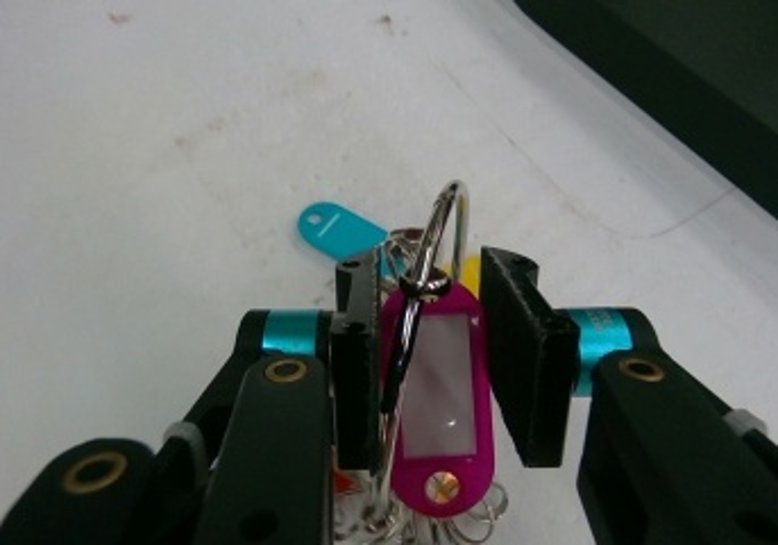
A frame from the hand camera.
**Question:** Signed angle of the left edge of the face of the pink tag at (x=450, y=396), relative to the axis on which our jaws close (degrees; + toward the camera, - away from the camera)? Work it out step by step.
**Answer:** Normal (right, down, forward): (-0.02, -0.14, -0.99)
Line between the fingertips: (1.00, 0.01, 0.02)
Result: -2

